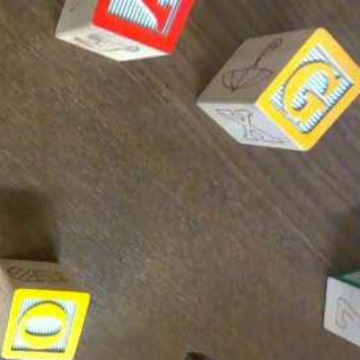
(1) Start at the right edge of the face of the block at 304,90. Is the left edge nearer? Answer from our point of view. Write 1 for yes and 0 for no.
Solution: 1
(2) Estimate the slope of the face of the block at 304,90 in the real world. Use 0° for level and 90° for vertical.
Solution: 1°
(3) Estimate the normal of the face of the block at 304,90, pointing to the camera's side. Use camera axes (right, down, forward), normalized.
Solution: x=0.55, y=0.20, z=-0.81
